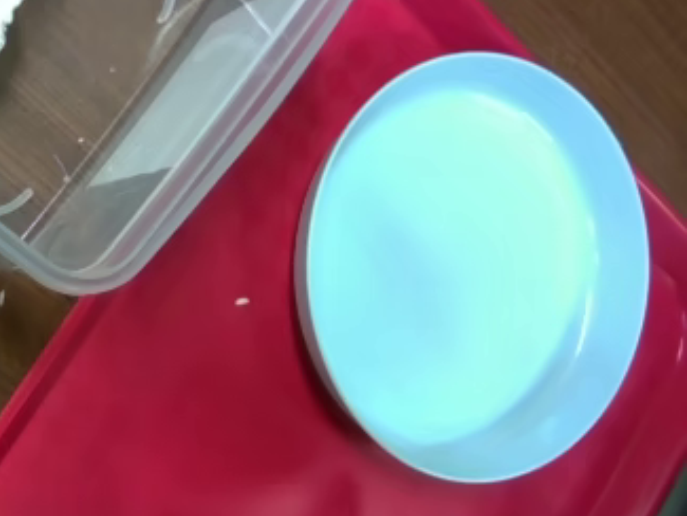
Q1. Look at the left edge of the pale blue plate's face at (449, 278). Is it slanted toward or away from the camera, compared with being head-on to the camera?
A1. toward

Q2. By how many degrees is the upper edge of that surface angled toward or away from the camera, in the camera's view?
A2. 3° away

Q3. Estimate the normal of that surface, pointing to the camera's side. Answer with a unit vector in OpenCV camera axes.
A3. (0.63, -0.06, -0.77)

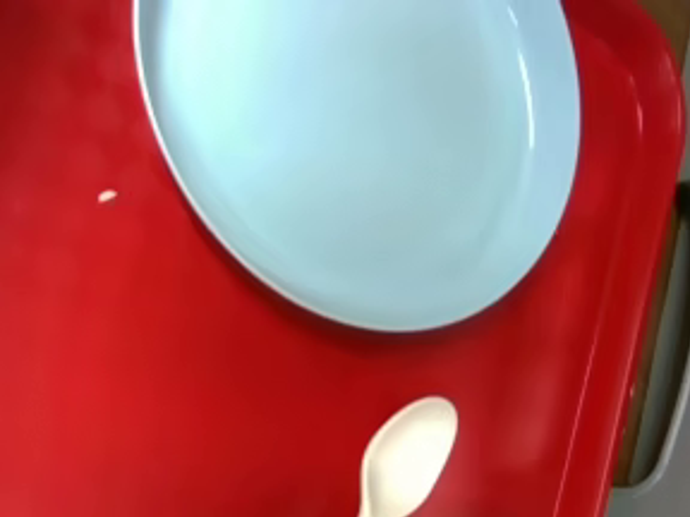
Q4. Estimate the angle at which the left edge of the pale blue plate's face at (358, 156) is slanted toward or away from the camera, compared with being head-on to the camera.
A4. 31° toward

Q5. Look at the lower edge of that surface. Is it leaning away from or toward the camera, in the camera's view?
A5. toward

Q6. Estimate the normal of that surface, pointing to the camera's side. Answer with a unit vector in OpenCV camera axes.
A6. (0.48, -0.16, -0.86)

